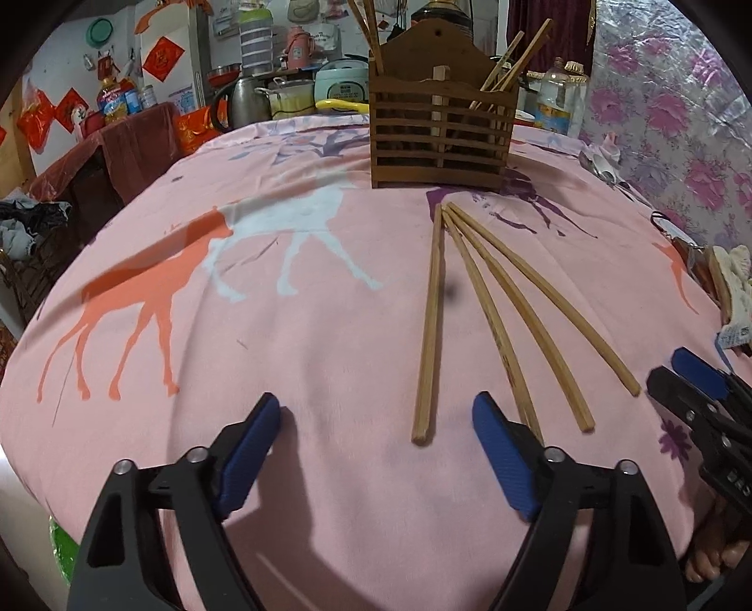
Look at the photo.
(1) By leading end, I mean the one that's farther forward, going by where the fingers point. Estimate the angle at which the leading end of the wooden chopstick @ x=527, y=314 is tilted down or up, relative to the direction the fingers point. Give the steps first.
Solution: Ends: upper x=447, y=208; lower x=591, y=430
Axis, lower to upper (right, down, forward): x=-0.20, y=-0.71, z=0.68
Fingers: x=-0.01, y=-0.22, z=0.98
Result: up by 34°
